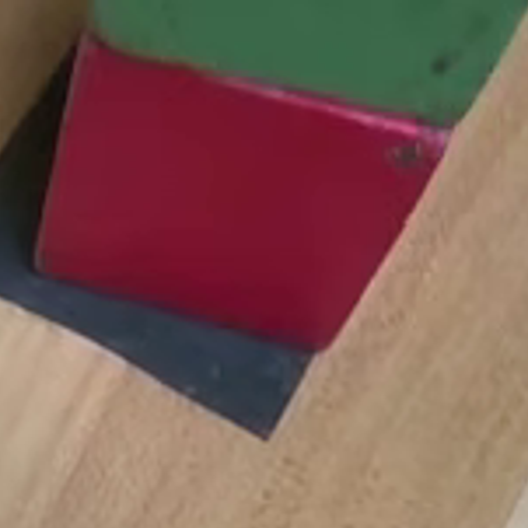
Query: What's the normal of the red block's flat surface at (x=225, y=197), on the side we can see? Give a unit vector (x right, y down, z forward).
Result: [-0.19, 0.78, -0.60]
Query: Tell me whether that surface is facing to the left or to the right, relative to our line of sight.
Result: left
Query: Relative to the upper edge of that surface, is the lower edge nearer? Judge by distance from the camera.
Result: no
